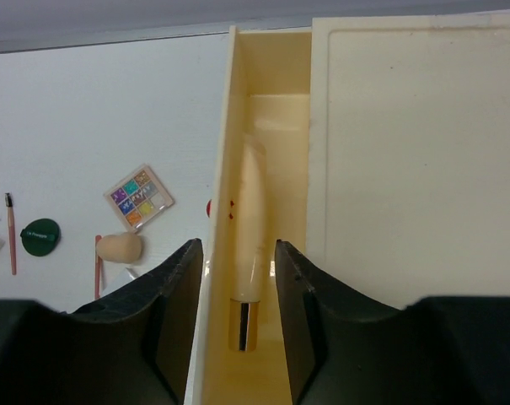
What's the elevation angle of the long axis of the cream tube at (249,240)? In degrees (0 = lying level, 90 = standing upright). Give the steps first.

Ends: upper (254,136); lower (243,350)
Axis, lower to upper (right, down, forward): [0.05, -0.99, 0.14]
Up: [-0.07, -0.27, -0.96]
Result: 8 deg

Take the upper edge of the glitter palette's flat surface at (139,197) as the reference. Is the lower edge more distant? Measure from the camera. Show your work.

Normal (right, down, forward): [-0.06, -0.27, -0.96]
Result: no

